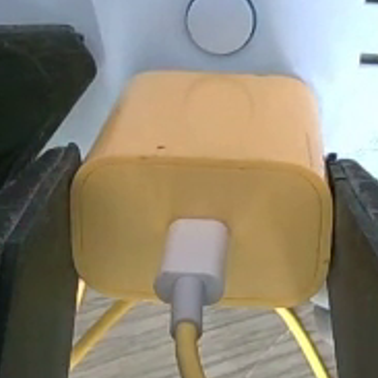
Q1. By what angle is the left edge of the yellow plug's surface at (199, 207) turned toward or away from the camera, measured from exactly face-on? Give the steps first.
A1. Normal (right, down, forward): [-0.07, 0.38, -0.92]
Result: 4° away.

